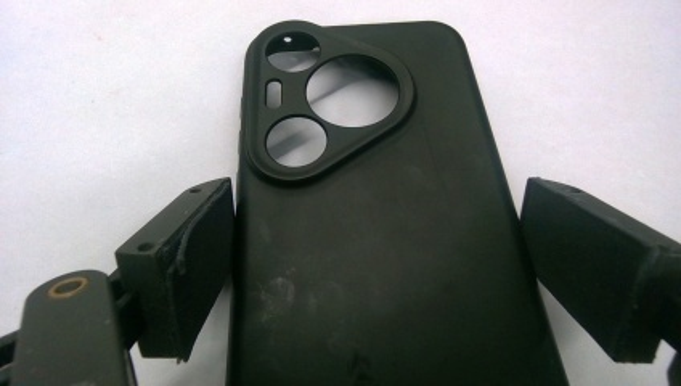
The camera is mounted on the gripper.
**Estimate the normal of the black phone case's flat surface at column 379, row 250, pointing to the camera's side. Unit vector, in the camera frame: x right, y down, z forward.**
x=-0.01, y=-0.40, z=-0.92

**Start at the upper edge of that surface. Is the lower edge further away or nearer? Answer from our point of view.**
Nearer.

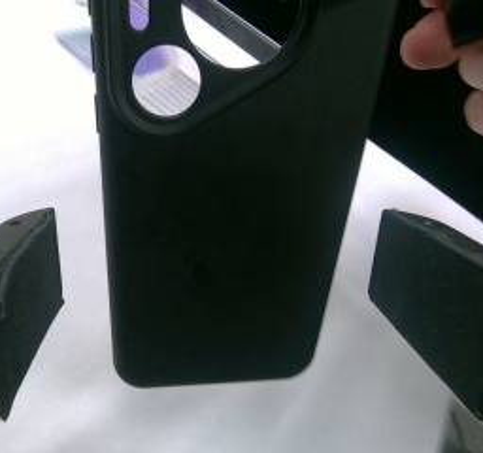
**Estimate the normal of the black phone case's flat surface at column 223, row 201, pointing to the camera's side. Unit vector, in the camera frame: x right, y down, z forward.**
x=0.24, y=0.43, z=-0.87

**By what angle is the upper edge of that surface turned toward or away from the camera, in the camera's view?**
Toward the camera by 22 degrees.

